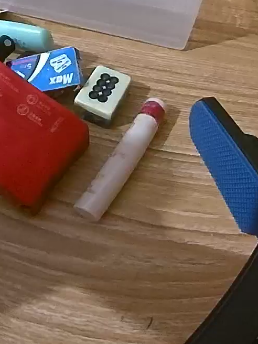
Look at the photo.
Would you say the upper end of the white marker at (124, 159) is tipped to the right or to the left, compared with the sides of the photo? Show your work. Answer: Ends: upper (160, 99); lower (84, 217)
Result: Right
